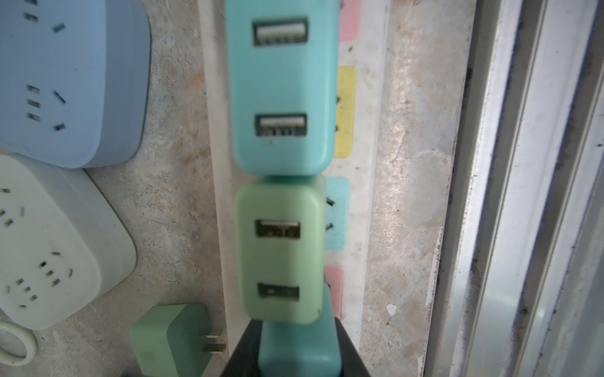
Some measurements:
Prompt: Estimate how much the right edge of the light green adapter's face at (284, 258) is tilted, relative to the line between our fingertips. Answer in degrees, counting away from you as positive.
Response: -6

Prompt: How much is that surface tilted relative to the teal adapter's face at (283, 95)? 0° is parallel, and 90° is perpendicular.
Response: 2 degrees

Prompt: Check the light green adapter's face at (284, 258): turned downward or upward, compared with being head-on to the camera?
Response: down

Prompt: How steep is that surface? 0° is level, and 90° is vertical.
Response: 2 degrees

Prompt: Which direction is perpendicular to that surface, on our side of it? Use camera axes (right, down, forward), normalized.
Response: x=-0.05, y=0.20, z=-0.98

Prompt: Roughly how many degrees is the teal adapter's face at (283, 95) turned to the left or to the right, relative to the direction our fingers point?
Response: left by 7 degrees

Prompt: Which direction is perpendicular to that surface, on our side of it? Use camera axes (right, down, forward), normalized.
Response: x=-0.06, y=0.17, z=-0.98

